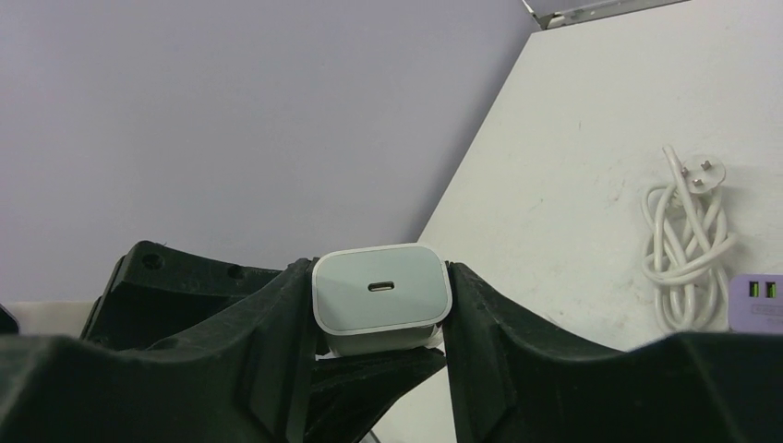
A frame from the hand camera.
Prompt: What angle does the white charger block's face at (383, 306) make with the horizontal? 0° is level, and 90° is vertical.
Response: 49 deg

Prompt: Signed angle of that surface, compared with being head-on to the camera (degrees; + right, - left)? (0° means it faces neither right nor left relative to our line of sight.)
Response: 0

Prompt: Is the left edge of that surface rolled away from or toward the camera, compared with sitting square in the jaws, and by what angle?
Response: 0 deg

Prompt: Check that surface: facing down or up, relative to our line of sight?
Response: Up

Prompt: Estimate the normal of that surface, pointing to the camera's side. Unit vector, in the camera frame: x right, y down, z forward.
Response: (0.02, -0.38, -0.92)

